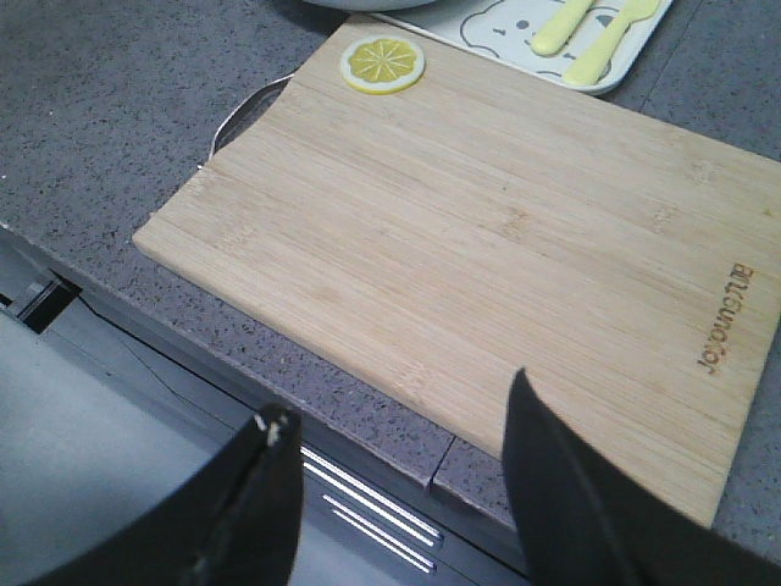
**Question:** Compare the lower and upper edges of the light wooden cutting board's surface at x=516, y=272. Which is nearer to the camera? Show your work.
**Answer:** Normal (right, down, forward): [-0.04, -0.50, -0.87]
Result: lower

